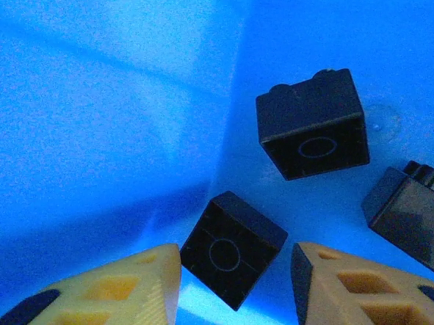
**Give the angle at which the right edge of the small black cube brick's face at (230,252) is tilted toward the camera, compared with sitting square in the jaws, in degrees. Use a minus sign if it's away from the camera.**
18

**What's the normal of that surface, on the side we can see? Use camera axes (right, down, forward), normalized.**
[-0.36, 0.07, -0.93]

